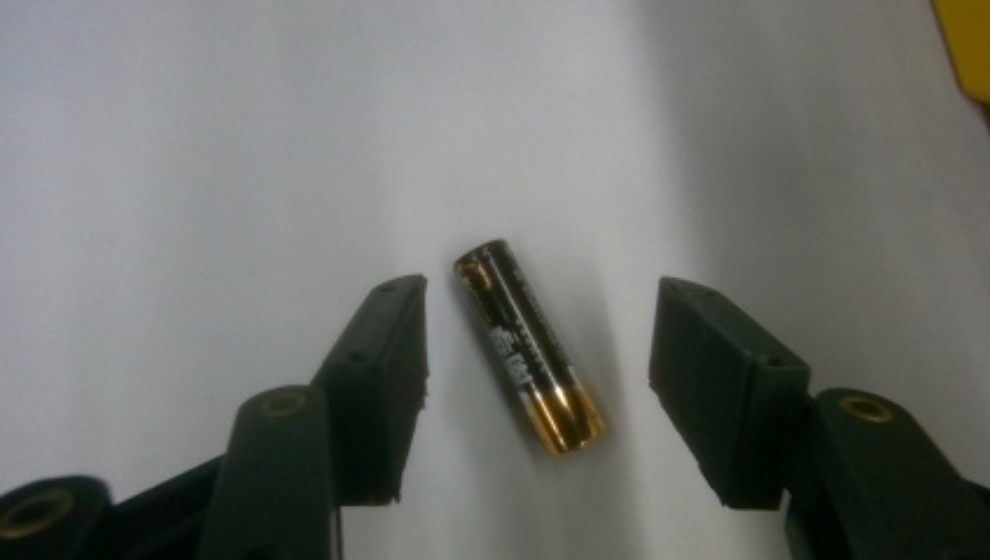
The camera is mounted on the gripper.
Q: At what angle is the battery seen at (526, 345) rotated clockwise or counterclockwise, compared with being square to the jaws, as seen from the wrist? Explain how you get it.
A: Ends: upper (475, 248); lower (579, 448)
Axis, lower to upper (right, down, forward): [-0.45, -0.88, 0.17]
Fingers: [-0.01, -0.29, 0.96]
Result: 30° counterclockwise
